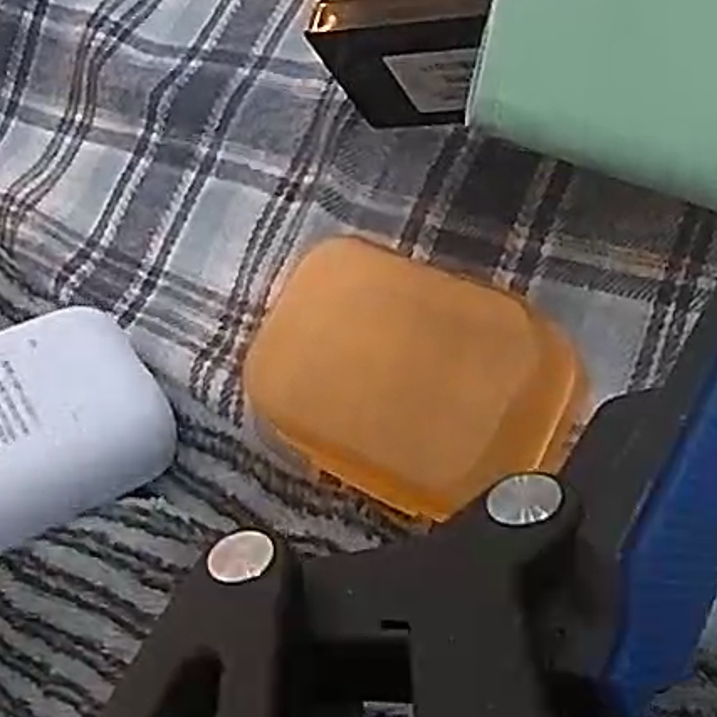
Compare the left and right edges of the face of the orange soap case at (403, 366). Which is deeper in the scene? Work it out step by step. Normal (right, down, forward): (-0.50, -0.39, -0.77)
Result: left
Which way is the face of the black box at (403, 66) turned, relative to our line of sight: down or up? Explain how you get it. Normal (right, down, forward): (-0.25, 0.89, -0.38)
Result: down
